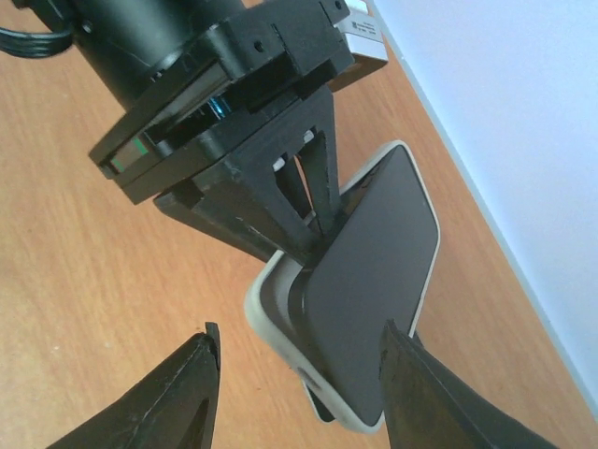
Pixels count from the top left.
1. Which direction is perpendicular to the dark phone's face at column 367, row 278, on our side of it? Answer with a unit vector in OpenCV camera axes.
x=0.75, y=-0.22, z=-0.63
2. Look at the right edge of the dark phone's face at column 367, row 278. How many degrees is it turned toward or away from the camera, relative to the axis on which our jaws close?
49 degrees away
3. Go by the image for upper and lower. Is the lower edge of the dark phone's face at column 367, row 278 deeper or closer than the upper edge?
closer
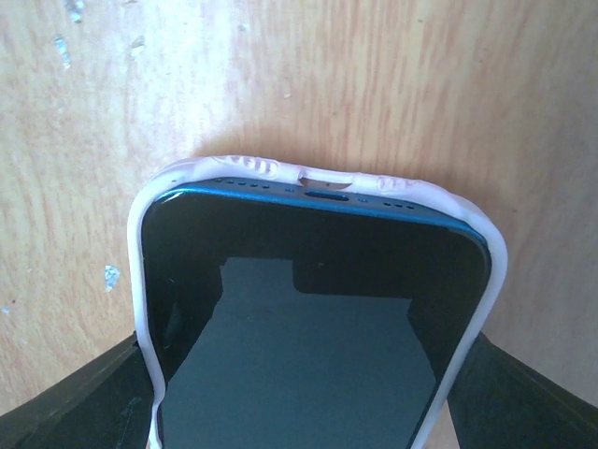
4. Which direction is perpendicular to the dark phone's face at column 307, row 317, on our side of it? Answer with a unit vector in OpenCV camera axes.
x=-0.02, y=0.47, z=-0.88
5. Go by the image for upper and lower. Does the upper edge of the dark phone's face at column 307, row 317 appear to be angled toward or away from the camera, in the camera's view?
toward
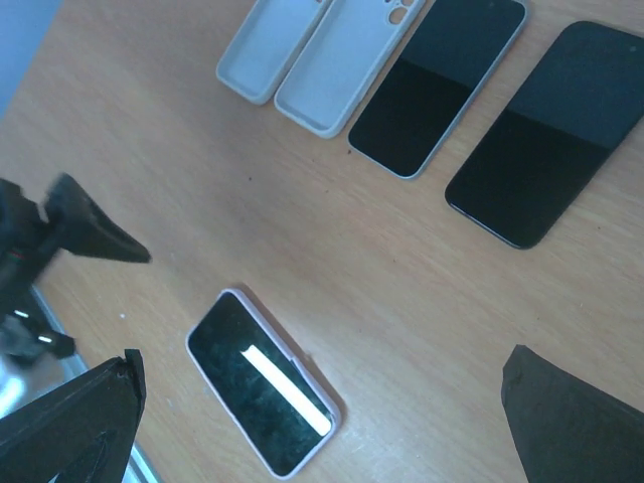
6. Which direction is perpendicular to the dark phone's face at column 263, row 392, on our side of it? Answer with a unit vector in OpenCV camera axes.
x=-0.44, y=-0.14, z=-0.89
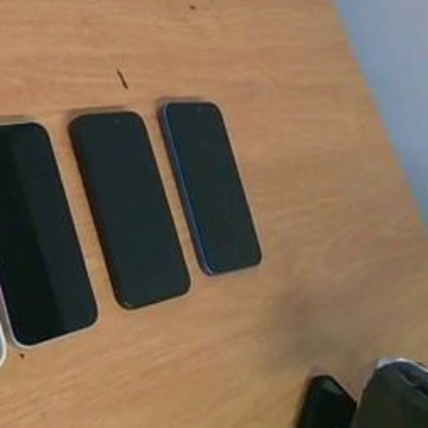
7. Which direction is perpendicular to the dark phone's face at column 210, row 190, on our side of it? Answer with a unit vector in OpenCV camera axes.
x=0.71, y=-0.26, z=-0.65
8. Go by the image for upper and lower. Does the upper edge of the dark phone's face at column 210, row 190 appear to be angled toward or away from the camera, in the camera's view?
away
